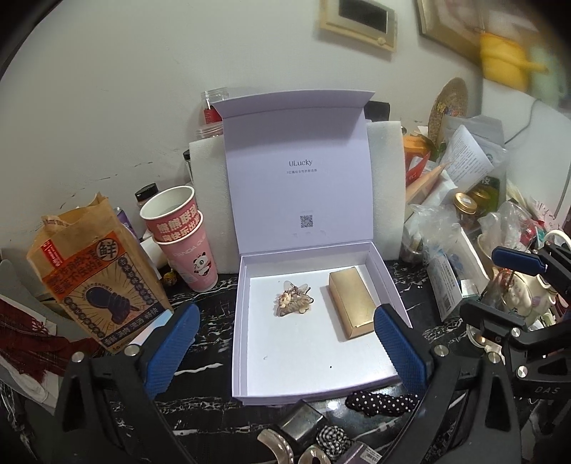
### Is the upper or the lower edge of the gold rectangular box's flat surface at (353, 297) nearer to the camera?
the lower edge

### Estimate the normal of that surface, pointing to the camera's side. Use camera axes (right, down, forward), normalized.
(-0.10, -0.77, -0.63)

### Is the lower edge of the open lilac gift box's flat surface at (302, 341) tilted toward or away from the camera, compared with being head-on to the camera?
toward the camera

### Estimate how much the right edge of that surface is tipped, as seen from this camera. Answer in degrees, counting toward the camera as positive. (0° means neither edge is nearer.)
1

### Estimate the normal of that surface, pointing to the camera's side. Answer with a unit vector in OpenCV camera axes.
(-0.08, -0.77, -0.63)

